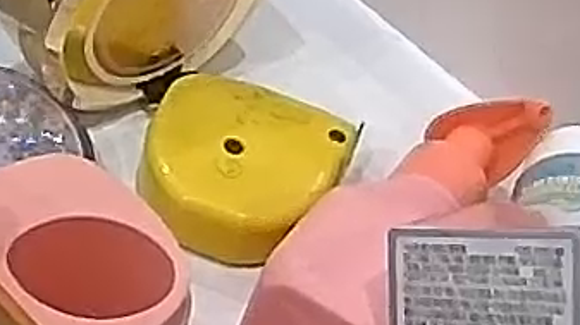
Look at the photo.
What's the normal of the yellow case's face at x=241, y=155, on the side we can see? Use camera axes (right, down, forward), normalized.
(0.18, -0.62, -0.76)

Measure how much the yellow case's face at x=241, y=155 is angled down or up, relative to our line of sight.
Up by 39°.

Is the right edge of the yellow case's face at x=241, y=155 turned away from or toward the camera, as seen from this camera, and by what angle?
Away by 11°.

